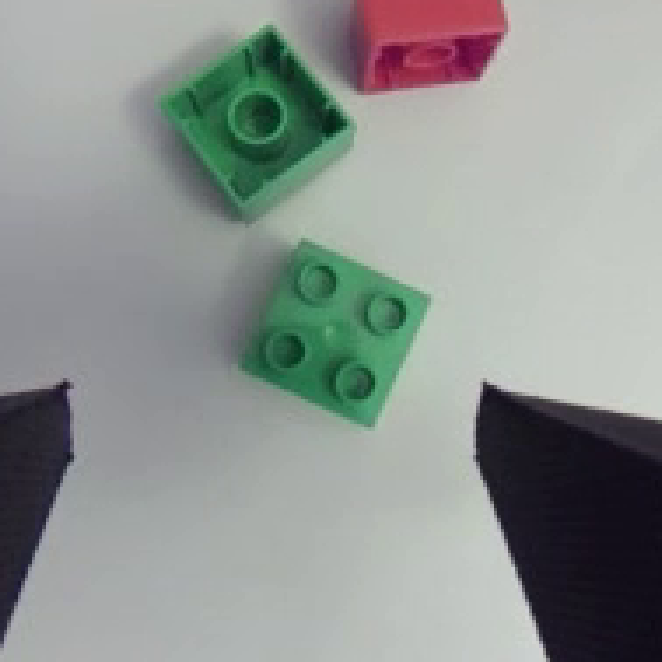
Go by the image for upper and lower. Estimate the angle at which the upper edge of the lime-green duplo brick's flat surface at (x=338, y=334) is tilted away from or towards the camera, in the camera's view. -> Away from the camera by 1 degree.
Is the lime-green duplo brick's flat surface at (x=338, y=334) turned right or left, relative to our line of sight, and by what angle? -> Right by 2 degrees.
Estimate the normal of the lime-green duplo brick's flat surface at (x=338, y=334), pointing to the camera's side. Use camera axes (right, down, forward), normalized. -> x=0.02, y=-0.03, z=-1.00
